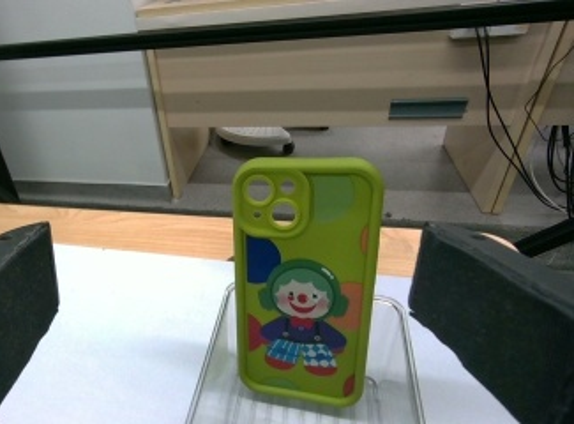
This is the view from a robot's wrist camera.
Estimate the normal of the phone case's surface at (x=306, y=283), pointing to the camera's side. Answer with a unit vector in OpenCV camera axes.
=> [-0.08, 0.34, -0.94]
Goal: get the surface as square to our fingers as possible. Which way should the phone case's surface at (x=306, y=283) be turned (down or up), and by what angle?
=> Turn it up by 4 deg
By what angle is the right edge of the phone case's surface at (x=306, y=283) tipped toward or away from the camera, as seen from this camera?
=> Toward by 3 deg
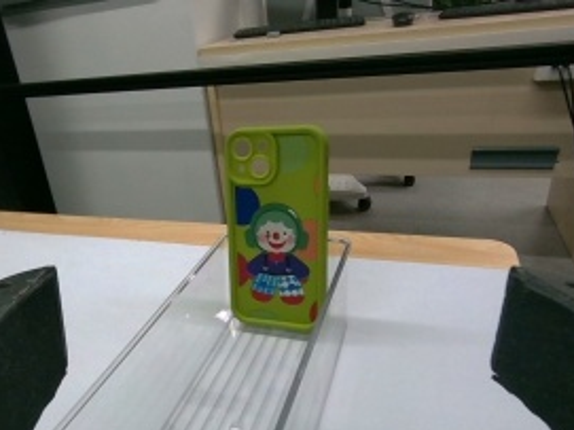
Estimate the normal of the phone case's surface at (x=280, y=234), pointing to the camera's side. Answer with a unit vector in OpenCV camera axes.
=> [-0.28, 0.17, -0.95]
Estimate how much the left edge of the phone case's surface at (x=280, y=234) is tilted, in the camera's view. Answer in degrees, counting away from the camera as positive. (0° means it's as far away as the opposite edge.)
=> 17
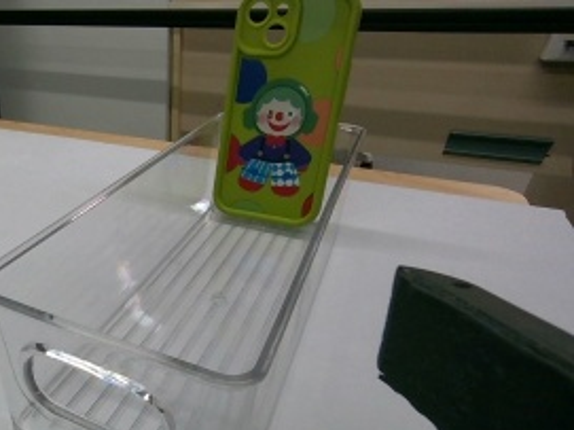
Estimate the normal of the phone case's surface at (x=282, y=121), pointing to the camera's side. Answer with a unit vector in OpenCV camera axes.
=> [-0.18, 0.15, -0.97]
